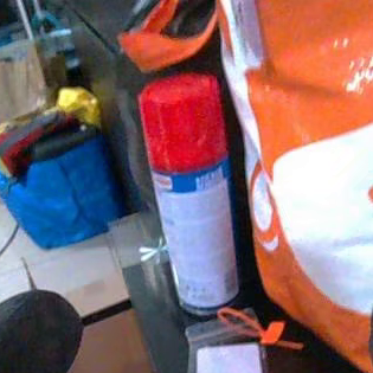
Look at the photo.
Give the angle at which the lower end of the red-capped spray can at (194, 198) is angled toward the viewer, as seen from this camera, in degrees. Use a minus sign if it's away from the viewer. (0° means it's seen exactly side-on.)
-32
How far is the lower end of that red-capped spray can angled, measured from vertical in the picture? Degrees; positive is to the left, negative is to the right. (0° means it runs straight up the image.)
-8
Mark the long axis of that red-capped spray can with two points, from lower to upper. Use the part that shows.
(209, 313) and (177, 75)
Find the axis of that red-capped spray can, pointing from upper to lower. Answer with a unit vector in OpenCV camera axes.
[0.13, 0.87, 0.48]
